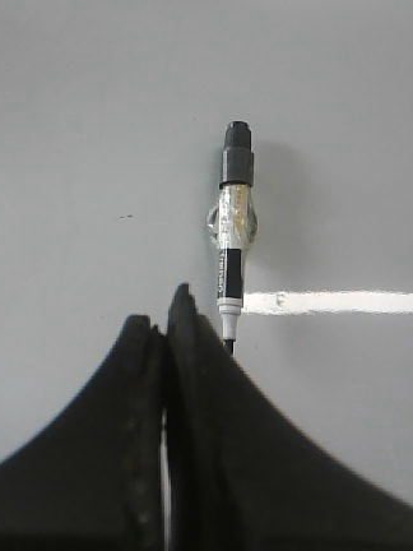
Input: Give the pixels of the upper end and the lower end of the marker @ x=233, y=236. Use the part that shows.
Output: x=239, y=121 and x=227, y=352
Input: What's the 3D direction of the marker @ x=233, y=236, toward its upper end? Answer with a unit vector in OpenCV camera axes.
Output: (0.06, -0.98, 0.17)
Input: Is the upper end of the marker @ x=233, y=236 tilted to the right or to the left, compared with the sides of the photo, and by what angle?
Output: 3 degrees to the right
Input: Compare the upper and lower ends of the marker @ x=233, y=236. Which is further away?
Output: The upper end
